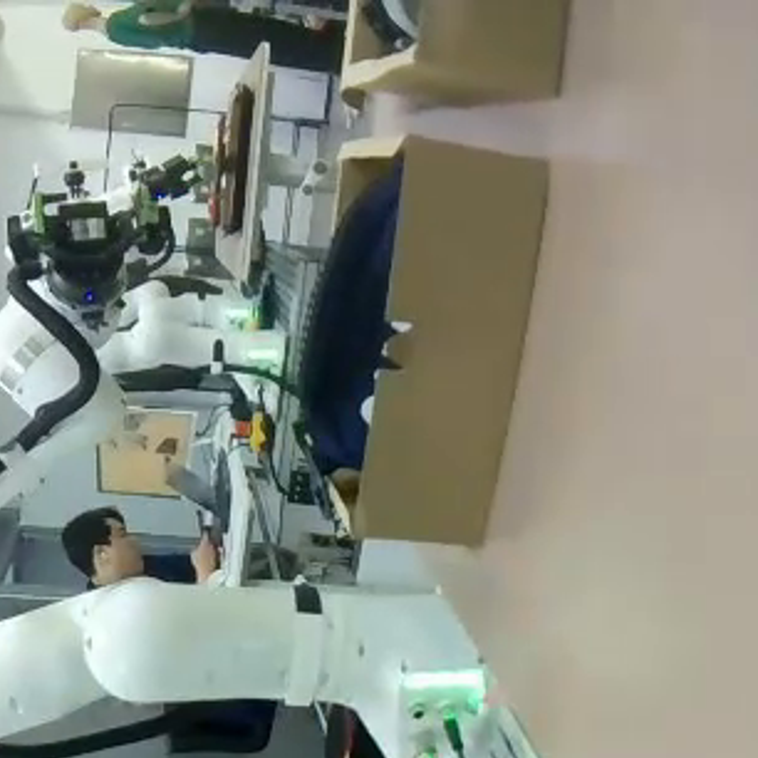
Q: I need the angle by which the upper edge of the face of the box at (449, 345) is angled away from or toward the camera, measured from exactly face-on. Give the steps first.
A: Normal (right, down, forward): x=0.22, y=0.23, z=-0.95
Result: toward the camera by 12 degrees
